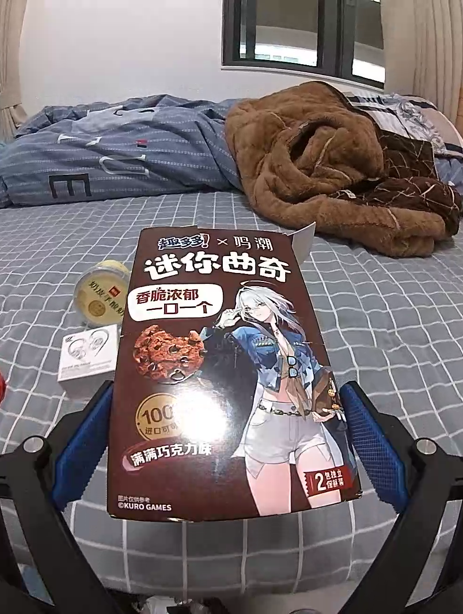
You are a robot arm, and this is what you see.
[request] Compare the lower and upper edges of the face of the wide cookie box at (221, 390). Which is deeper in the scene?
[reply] Upper.
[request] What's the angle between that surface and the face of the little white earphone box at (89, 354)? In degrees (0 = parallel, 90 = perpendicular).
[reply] 12°.
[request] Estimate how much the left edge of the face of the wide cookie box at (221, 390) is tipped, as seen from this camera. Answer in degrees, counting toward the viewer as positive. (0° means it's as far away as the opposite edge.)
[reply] 3
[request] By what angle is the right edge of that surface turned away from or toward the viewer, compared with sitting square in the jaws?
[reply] Away by 4°.
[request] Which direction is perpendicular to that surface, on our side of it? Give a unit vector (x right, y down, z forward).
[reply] (0.08, -0.63, -0.77)
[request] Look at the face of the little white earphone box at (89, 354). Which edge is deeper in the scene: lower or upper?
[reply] Upper.
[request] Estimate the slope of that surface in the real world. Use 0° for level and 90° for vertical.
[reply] 3°.
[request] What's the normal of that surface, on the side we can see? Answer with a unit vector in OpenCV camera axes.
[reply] (-0.02, -0.77, -0.64)
